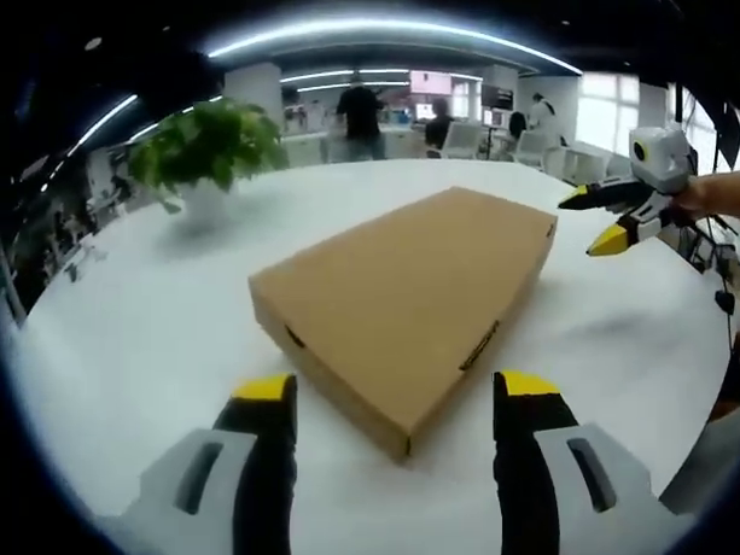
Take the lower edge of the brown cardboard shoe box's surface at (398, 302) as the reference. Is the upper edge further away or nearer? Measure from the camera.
Further away

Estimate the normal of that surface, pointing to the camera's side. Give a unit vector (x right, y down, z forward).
[-0.07, -0.81, -0.59]

